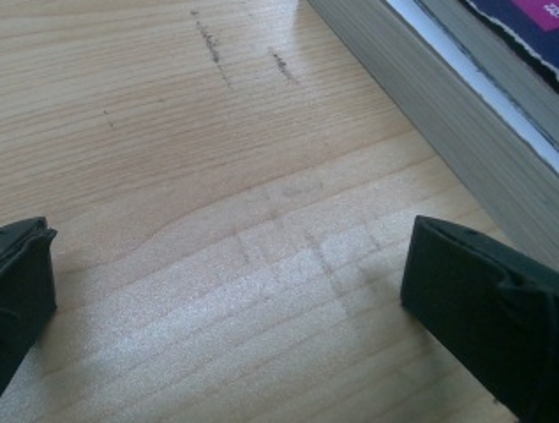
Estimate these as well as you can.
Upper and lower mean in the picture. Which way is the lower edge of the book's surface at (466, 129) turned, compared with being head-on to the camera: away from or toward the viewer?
away
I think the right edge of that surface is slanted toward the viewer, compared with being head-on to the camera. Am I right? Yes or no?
yes
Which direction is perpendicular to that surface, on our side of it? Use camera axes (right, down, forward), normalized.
(-0.86, 0.32, -0.40)
